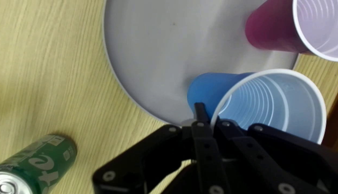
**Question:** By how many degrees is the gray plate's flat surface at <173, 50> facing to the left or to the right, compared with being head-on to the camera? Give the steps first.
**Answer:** Normal (right, down, forward): [0.13, 0.13, -0.98]
Result: 9° right.

